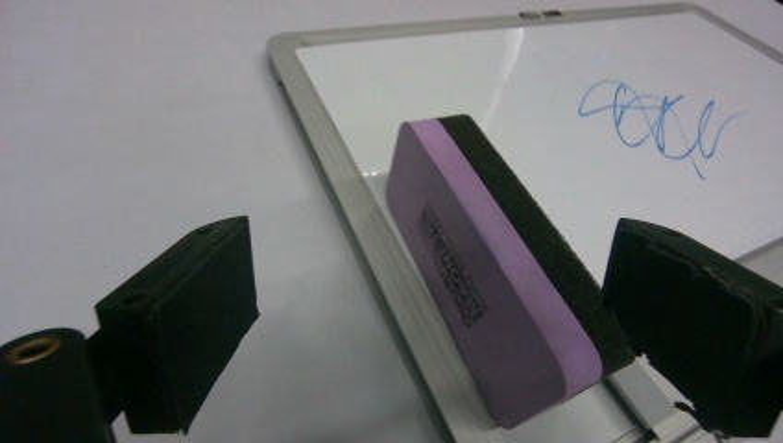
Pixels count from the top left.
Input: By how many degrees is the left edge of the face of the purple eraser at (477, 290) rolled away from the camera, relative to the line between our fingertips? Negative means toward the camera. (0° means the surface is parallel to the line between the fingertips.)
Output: 62
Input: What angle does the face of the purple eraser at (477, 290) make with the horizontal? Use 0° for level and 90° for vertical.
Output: 82°
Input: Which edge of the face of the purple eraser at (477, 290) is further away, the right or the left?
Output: the left edge
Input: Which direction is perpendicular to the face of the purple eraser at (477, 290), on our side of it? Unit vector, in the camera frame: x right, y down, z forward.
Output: (-0.88, 0.16, -0.44)
